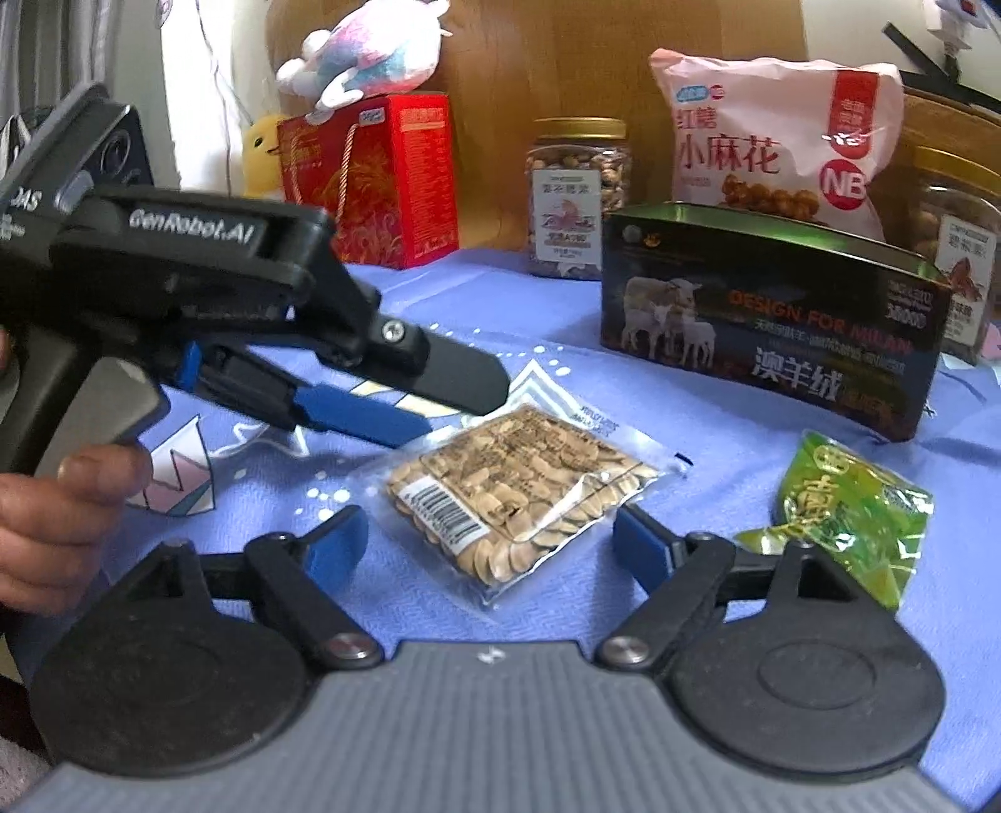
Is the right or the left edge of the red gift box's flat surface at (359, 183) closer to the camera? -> right
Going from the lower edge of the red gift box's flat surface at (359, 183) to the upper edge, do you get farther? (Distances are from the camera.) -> no
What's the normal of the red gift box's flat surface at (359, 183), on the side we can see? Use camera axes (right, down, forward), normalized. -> x=-0.48, y=0.49, z=-0.73
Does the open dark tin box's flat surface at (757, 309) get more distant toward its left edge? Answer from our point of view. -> yes
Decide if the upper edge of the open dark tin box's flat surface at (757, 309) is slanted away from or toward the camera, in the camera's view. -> toward
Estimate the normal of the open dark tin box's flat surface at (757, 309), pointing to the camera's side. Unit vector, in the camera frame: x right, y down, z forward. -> x=-0.68, y=0.39, z=-0.62
